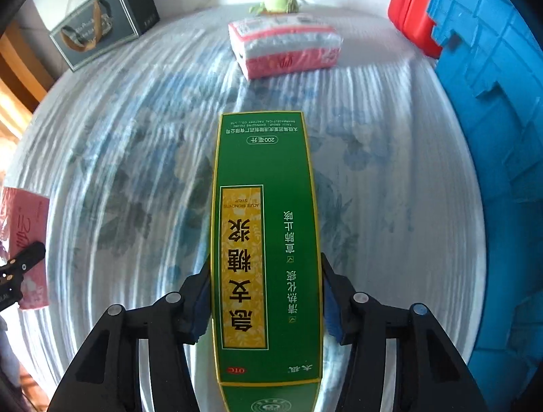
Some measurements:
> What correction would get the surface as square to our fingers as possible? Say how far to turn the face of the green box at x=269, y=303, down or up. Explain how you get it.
Normal (right, down, forward): (0.02, -0.35, -0.94)
Fingers: (-0.02, -0.27, 0.96)
Result: turn it down by 36 degrees
